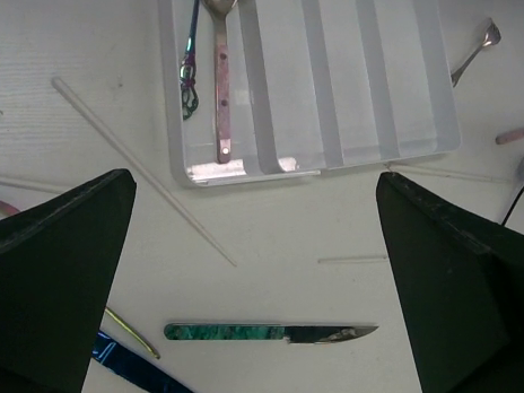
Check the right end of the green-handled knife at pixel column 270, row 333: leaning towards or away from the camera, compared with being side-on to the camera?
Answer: away
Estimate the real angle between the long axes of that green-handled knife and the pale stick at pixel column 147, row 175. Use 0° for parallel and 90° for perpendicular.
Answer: 35°
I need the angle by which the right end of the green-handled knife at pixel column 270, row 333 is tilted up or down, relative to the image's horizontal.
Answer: down by 1°
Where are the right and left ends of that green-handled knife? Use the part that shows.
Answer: column 377, row 335 and column 164, row 330
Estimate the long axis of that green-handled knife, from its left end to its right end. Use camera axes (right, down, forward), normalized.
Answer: x=0.87, y=0.16, z=0.47
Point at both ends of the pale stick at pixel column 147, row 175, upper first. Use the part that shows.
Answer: column 53, row 78 and column 236, row 265
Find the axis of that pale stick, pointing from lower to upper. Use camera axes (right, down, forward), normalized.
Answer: x=-0.64, y=-0.70, z=-0.32
